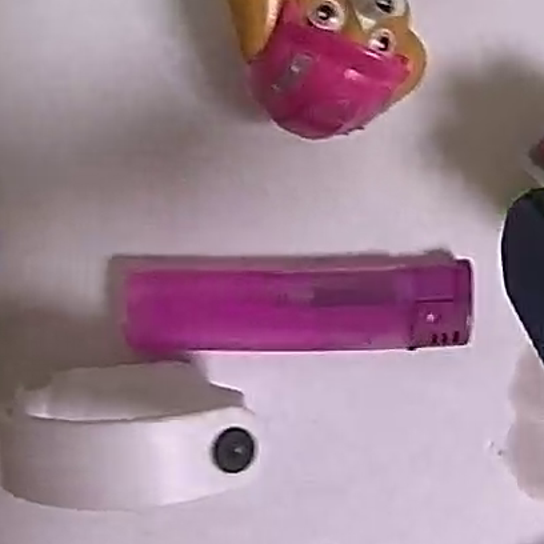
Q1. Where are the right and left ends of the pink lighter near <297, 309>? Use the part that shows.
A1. <472, 298> and <122, 309>

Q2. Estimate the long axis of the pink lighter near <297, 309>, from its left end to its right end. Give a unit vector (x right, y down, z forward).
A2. (1.00, -0.02, -0.09)

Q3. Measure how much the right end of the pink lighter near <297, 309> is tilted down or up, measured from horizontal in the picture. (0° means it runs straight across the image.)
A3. up by 2°

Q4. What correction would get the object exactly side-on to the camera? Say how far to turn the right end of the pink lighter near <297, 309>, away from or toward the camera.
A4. turn it away from the camera by 4°

